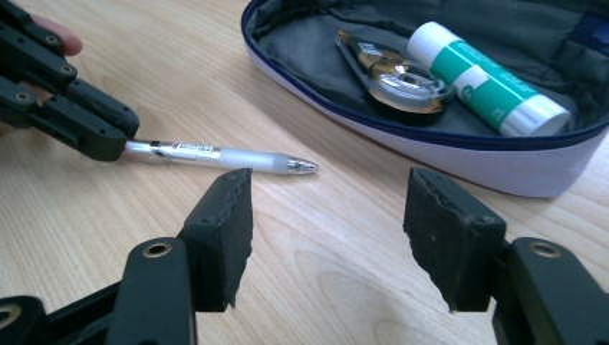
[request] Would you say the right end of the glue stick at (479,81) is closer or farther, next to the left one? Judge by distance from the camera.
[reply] closer
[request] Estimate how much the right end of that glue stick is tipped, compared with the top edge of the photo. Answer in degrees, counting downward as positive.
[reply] 38
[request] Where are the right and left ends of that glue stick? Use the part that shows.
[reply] (550,137) and (415,31)
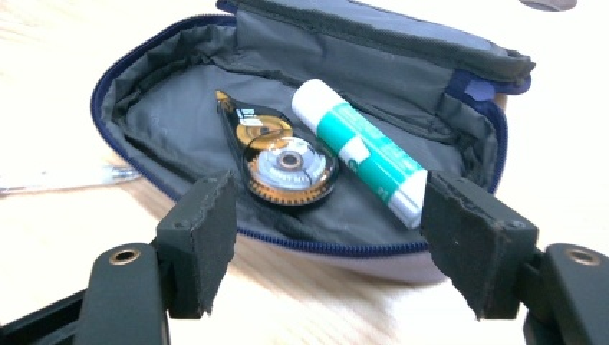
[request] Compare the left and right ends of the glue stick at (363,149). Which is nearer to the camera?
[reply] right
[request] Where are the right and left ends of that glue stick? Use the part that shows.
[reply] (430,214) and (299,87)
